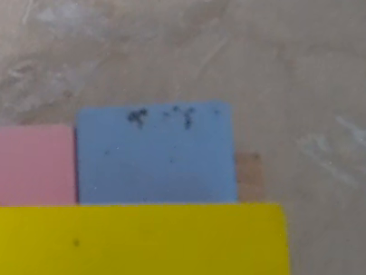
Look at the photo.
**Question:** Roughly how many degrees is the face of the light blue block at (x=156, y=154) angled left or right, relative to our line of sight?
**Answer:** 4 degrees right

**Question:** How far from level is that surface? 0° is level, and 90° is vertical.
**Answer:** 2 degrees

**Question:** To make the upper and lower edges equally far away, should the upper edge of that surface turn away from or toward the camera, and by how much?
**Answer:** turn it 7 degrees toward the camera

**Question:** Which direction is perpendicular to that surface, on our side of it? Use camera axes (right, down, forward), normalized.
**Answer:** (0.11, -0.14, -0.98)

